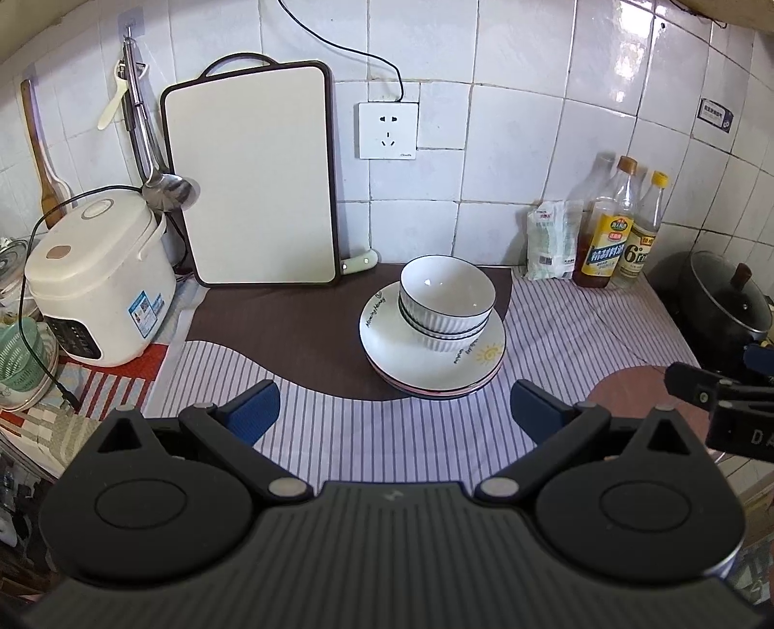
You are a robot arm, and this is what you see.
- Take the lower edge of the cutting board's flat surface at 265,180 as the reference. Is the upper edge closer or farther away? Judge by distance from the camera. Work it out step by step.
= Normal (right, down, forward): [0.05, 0.62, -0.78]
Result: closer
